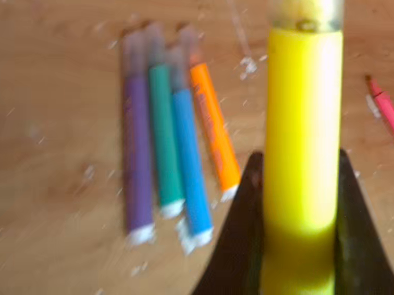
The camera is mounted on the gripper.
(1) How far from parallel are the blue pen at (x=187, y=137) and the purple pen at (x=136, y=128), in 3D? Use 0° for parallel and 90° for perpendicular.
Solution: 2°
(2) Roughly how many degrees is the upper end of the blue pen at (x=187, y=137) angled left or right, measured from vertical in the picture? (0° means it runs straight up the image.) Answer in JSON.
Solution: {"direction": "left", "degrees": 8}
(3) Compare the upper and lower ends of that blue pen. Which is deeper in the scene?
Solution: upper
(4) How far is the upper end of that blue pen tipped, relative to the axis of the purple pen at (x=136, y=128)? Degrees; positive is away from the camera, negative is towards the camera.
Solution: -2
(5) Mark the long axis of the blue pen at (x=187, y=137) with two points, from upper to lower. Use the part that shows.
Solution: (x=174, y=45) and (x=202, y=245)
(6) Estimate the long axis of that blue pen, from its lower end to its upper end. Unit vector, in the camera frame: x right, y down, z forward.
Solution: [-0.22, -0.96, 0.17]
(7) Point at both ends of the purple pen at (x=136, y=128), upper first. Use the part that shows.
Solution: (x=131, y=32) and (x=141, y=242)
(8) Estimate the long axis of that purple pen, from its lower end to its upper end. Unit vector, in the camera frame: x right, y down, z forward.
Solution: [-0.19, -0.96, 0.20]
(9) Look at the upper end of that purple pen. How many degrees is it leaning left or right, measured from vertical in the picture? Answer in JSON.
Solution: {"direction": "left", "degrees": 3}
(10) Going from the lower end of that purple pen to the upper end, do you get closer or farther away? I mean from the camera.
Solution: farther away
